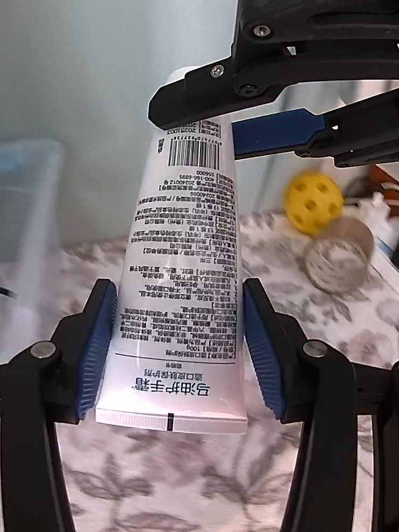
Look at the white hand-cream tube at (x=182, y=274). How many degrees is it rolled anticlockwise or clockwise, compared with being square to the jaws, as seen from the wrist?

6 degrees clockwise

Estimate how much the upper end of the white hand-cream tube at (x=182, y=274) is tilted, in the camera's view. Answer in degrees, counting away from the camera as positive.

19

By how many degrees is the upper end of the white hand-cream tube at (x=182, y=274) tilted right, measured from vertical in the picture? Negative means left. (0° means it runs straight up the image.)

4

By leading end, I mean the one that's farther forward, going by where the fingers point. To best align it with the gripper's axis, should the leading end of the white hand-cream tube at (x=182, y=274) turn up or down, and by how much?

turn it 47 degrees down

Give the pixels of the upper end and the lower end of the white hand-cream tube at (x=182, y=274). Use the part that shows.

(x=194, y=114) and (x=169, y=432)

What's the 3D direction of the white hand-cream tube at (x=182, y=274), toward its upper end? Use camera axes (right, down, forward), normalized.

(0.05, -0.96, 0.29)

